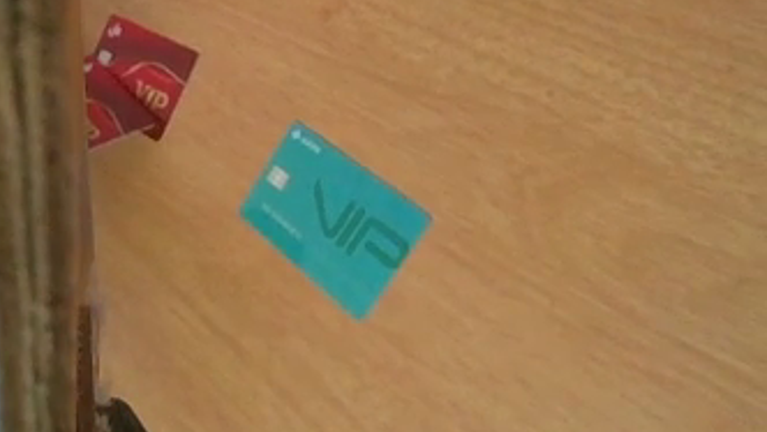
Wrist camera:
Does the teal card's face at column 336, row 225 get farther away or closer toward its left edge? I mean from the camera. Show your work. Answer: Normal (right, down, forward): [-0.51, -0.16, -0.84]
Result: Farther away
